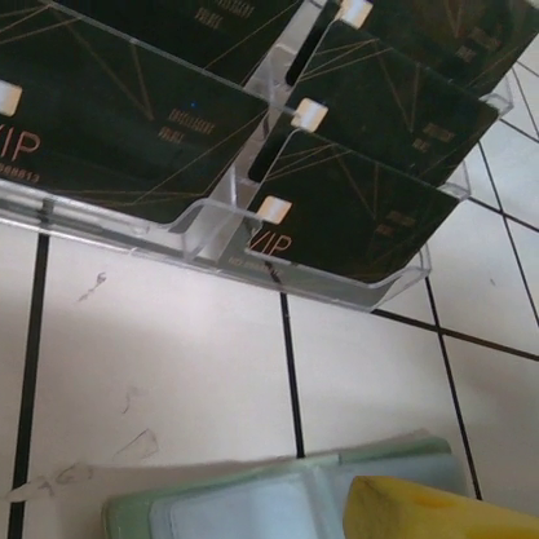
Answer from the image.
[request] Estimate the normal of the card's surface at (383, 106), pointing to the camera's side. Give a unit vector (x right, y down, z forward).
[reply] (0.44, 0.54, -0.72)
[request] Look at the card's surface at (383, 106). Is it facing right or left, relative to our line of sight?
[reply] right
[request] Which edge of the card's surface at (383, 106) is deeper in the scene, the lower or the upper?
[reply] lower
